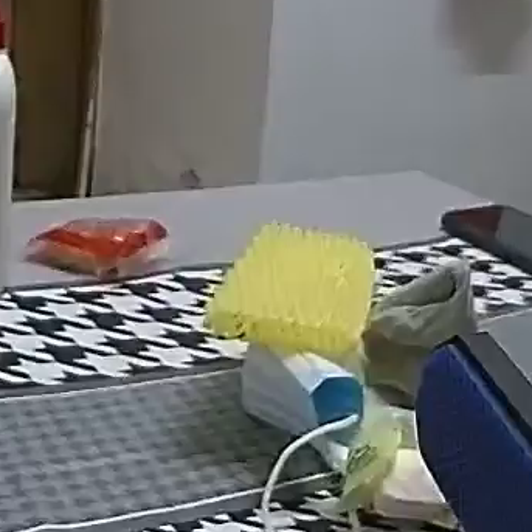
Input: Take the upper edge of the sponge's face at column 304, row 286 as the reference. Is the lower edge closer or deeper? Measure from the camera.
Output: closer
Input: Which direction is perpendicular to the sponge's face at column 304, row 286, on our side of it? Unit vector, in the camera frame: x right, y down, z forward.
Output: x=0.17, y=-0.90, z=-0.40
